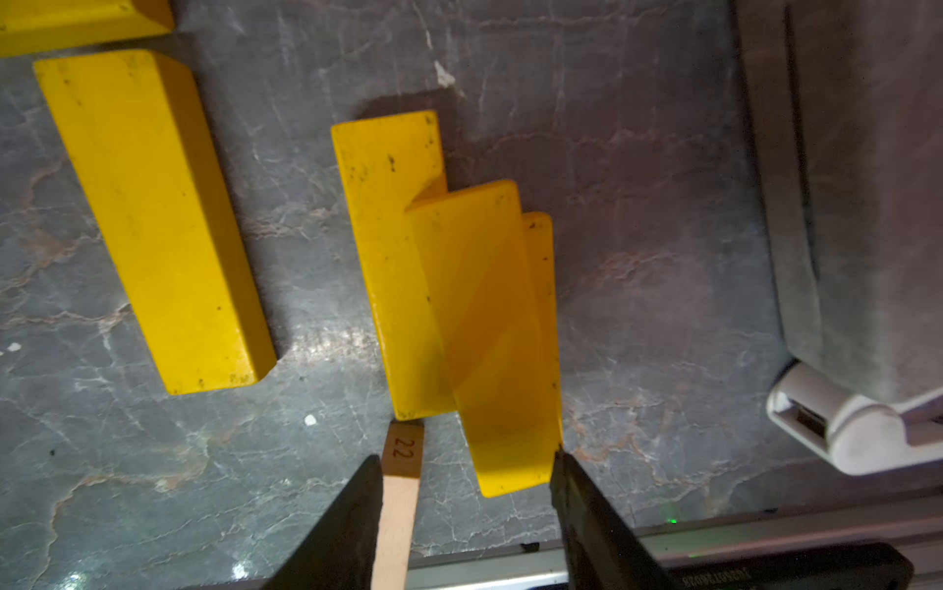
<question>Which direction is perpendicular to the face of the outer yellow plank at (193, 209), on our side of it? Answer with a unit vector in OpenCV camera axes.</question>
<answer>x=0.03, y=0.28, z=-0.96</answer>
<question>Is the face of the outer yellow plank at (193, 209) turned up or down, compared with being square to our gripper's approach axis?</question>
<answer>up</answer>
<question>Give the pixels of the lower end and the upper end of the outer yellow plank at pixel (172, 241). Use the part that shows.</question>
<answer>(225, 394) and (104, 45)</answer>
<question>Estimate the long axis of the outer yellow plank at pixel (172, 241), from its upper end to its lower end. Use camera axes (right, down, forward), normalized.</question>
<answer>x=0.13, y=0.95, z=0.28</answer>
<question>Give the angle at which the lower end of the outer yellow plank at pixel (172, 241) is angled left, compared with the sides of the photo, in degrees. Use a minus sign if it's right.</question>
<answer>-19</answer>
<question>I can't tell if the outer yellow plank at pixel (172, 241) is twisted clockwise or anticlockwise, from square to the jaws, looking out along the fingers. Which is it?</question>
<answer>anticlockwise</answer>
